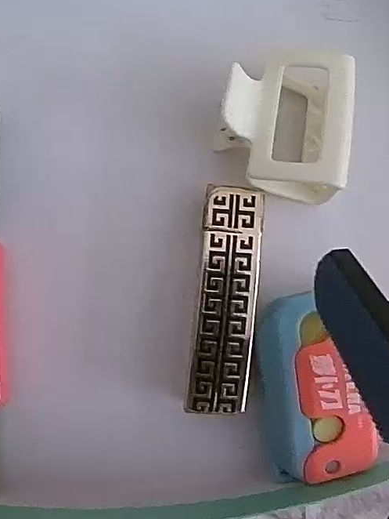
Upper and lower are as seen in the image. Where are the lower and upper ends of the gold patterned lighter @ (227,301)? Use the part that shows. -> (220,415) and (231,186)
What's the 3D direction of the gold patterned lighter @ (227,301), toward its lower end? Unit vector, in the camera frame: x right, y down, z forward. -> (-0.04, 1.00, -0.07)
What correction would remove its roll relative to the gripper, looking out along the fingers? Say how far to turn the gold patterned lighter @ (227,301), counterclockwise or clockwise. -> turn it 4 degrees counterclockwise
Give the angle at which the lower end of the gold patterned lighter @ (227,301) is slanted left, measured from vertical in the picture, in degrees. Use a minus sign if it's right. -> 3
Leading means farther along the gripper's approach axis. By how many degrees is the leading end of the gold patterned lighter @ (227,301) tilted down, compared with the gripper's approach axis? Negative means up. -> -55
